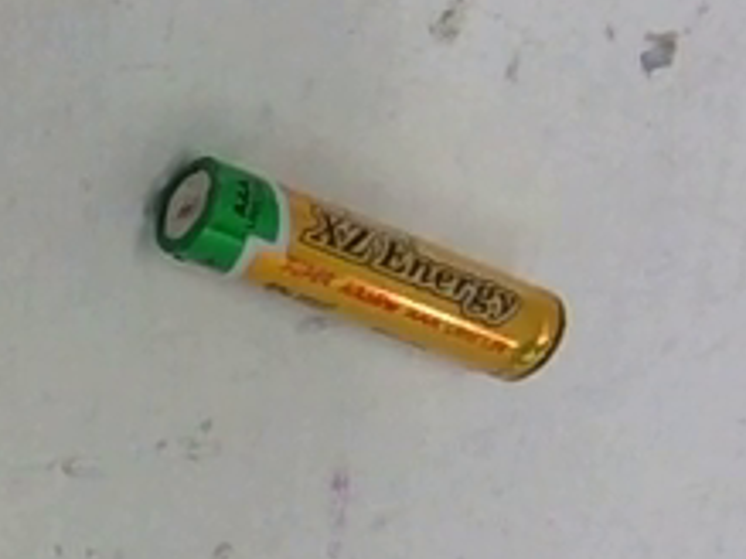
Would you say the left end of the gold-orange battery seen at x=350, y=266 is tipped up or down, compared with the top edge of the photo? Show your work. Ends: left x=161, y=193; right x=557, y=346
Result: up
